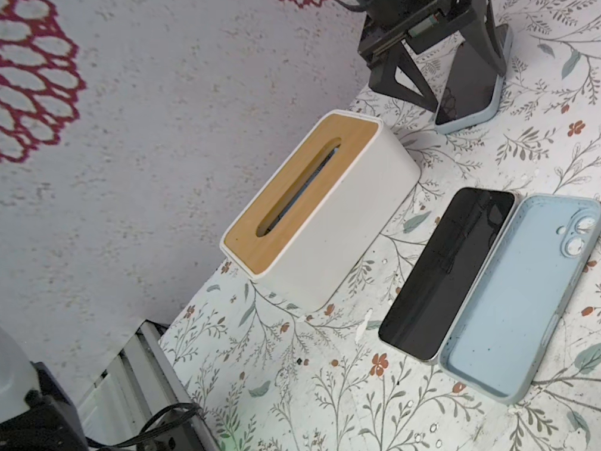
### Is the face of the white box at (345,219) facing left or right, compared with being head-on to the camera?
right

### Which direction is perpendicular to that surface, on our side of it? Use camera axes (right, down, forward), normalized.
[0.34, 0.22, -0.91]

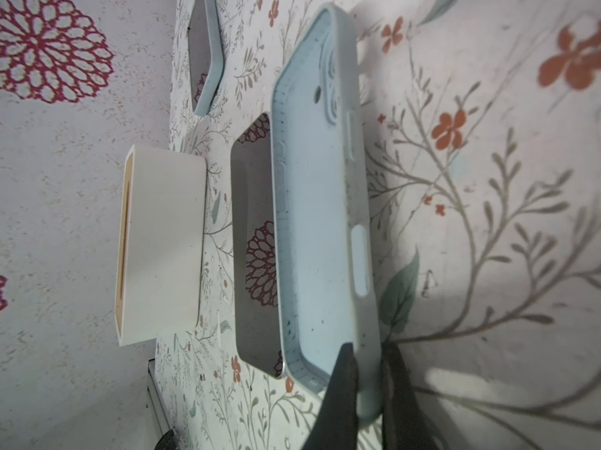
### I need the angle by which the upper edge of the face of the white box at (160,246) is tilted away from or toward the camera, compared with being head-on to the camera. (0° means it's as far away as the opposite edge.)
6° toward

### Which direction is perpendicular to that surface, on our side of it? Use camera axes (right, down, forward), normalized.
[0.54, 0.05, -0.84]

